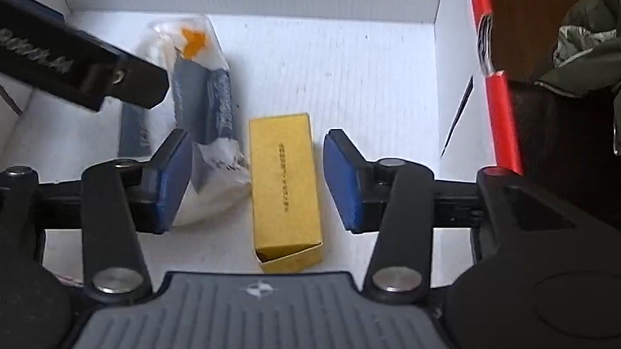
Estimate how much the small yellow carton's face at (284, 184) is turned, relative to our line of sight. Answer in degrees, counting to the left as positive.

5

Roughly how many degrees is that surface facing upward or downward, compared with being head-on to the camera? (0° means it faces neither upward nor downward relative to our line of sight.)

22° up

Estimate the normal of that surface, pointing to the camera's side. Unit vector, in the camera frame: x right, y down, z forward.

(-0.04, -0.40, -0.92)

